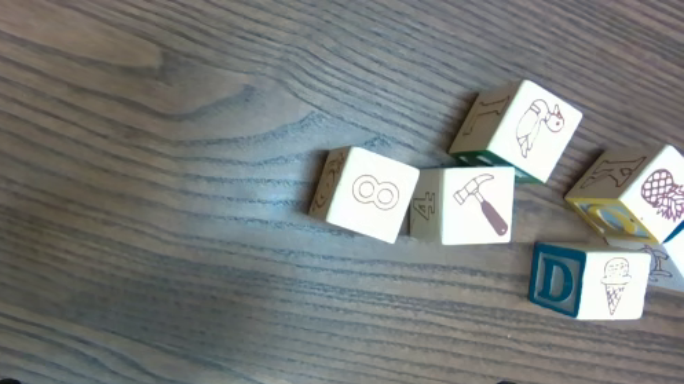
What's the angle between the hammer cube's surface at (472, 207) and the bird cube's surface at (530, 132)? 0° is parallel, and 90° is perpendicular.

1°

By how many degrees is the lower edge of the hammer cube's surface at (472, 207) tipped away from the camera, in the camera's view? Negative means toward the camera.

5

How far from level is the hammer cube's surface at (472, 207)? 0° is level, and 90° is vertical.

1°

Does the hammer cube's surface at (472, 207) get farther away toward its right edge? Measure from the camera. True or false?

true

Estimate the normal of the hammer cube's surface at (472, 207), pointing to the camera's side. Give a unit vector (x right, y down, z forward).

(0.31, 0.03, -0.95)

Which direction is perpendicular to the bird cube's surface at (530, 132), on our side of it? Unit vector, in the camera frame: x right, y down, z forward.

(0.31, 0.02, -0.95)

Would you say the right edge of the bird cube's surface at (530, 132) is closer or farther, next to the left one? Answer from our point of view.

farther

